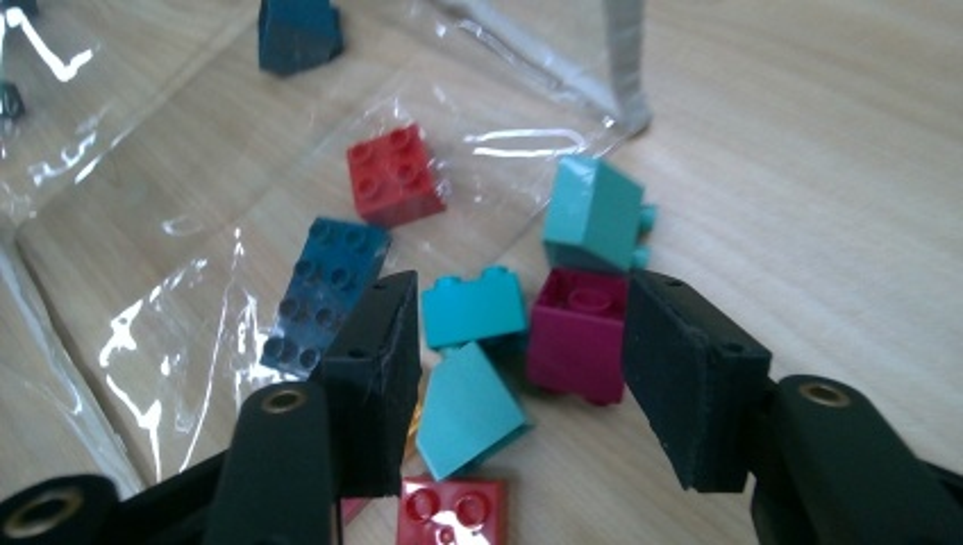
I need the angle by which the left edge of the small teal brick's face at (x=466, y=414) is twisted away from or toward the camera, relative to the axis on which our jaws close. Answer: 11 degrees away
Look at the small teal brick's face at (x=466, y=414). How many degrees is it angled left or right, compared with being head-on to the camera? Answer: 12 degrees left
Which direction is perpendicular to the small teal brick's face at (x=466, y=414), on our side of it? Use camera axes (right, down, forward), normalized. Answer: (-0.18, -0.32, -0.93)
